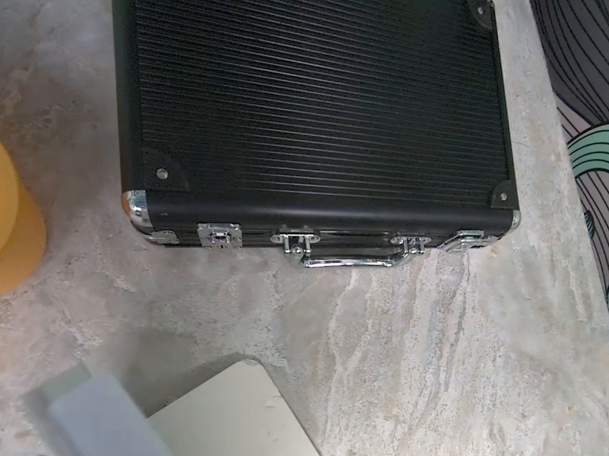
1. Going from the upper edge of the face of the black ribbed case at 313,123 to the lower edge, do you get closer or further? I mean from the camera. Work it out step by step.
Normal (right, down, forward): x=0.15, y=-0.34, z=-0.93
Result: closer
